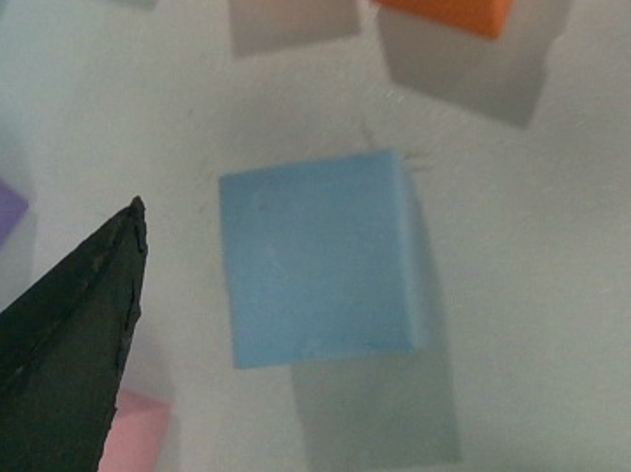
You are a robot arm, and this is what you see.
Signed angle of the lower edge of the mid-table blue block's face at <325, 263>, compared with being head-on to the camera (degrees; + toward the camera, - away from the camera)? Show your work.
Normal (right, down, forward): x=-0.23, y=-0.14, z=-0.96
Result: 6
